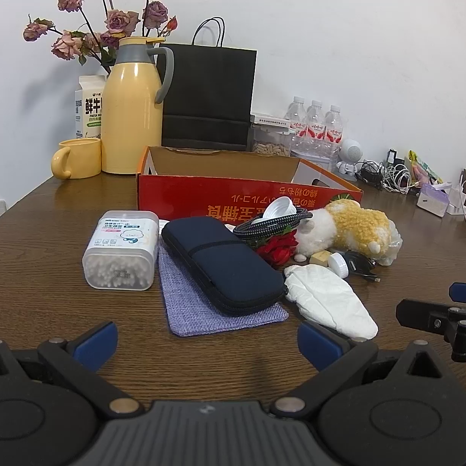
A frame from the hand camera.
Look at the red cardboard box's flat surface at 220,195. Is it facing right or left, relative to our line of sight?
right
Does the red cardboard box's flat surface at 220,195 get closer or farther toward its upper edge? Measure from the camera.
closer
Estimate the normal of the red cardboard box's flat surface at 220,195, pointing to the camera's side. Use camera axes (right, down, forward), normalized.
[0.22, 0.47, -0.85]
